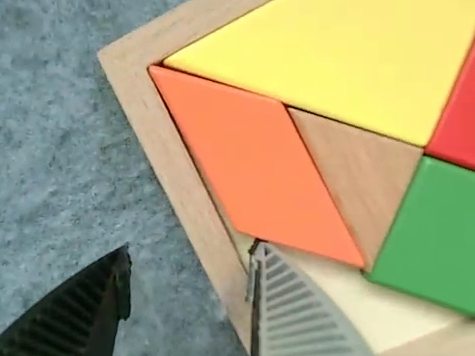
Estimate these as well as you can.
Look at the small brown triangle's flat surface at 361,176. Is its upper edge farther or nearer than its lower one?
Nearer.
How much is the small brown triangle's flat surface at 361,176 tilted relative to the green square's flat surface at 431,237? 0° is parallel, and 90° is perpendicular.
3°.
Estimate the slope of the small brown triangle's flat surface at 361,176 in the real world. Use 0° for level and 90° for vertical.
5°.
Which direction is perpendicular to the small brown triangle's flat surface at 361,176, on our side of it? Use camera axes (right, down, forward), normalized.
[0.05, 0.22, -0.97]
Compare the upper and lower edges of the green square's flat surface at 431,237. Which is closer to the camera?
Upper.
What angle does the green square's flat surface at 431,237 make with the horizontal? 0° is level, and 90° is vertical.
4°.
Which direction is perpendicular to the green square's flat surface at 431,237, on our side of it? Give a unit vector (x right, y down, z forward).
[0.04, 0.18, -0.98]
